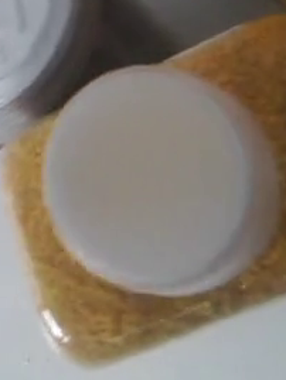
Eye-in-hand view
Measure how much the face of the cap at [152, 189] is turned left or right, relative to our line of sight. left by 11 degrees
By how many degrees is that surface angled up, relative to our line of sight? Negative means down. 2
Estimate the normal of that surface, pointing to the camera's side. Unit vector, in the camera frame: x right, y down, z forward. x=-0.20, y=-0.03, z=-0.98
